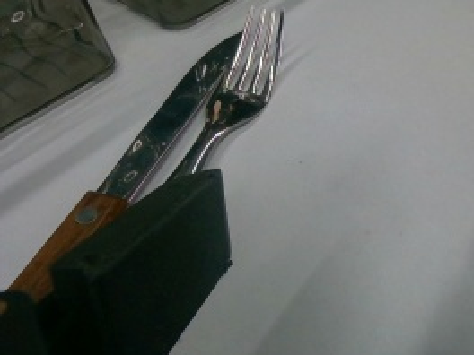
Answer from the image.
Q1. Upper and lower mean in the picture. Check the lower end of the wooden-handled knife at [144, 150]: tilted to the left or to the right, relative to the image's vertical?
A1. Left

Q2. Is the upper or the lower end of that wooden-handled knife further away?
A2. The upper end

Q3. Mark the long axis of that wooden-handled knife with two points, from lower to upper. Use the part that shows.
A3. [22, 296] and [239, 34]

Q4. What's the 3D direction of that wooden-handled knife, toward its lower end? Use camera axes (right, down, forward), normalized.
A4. (-0.38, 0.74, -0.55)

